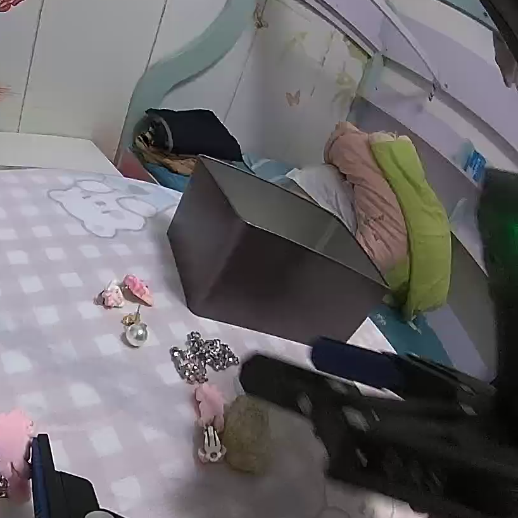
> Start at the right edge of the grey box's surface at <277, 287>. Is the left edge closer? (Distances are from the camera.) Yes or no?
Yes
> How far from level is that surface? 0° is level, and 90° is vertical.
90 degrees
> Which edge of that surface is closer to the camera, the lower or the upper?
The upper edge
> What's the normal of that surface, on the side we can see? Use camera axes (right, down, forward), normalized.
x=0.31, y=0.60, z=-0.74
